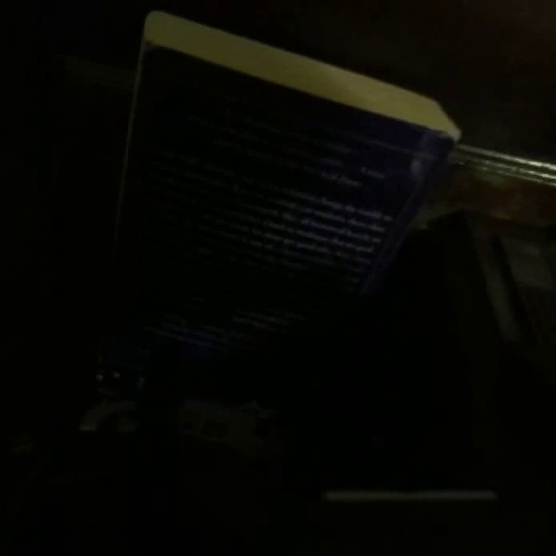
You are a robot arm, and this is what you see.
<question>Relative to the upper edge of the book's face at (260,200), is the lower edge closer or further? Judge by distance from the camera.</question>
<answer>further</answer>
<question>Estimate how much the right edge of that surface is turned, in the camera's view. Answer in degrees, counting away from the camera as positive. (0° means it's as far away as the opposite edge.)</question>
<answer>-6</answer>
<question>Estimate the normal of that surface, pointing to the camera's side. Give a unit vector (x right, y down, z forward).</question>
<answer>x=-0.08, y=0.62, z=-0.78</answer>
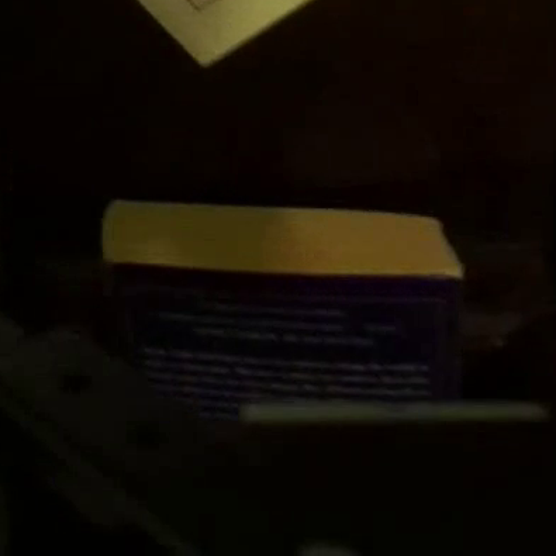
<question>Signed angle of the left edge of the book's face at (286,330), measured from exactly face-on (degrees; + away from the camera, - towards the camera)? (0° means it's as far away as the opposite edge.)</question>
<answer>7</answer>
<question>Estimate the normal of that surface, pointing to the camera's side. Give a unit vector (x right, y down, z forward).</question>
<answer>x=-0.10, y=0.63, z=-0.77</answer>
